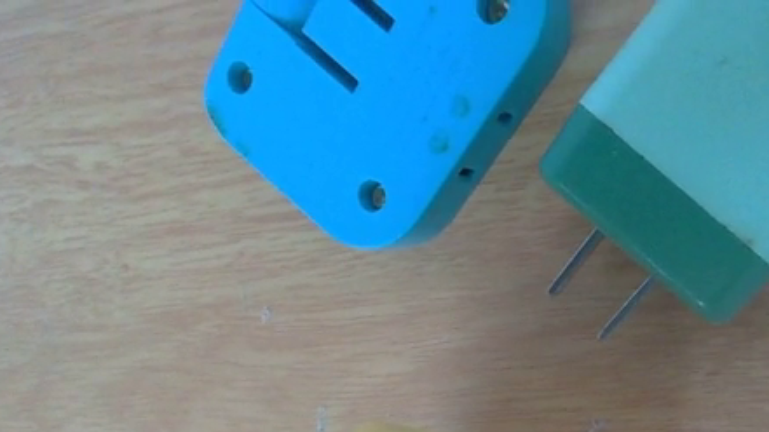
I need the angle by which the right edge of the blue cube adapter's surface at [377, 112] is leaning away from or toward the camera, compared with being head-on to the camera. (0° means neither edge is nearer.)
30° toward
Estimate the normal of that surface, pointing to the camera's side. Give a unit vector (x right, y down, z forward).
(-0.49, 0.02, -0.87)
